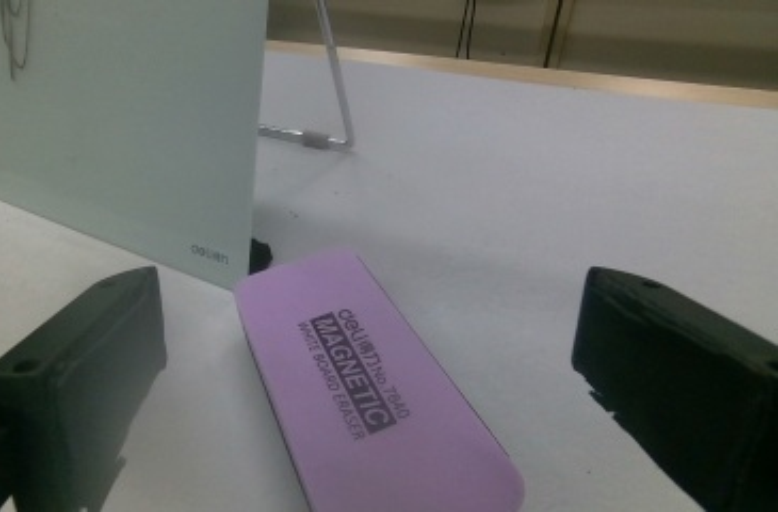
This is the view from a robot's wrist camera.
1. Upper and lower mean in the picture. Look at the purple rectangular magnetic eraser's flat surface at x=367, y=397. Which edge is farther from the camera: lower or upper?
upper
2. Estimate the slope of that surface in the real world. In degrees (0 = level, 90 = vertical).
1 degree
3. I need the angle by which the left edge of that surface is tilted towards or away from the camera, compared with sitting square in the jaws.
away by 5 degrees
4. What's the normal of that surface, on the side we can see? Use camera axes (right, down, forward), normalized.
x=0.02, y=-0.75, z=-0.66
